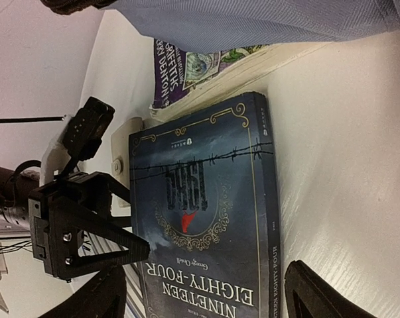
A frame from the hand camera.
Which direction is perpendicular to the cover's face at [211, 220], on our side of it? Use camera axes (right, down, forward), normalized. [-0.69, -0.03, -0.73]
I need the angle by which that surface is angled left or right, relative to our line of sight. Left by 41 degrees
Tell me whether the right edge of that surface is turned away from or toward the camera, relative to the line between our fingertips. Toward
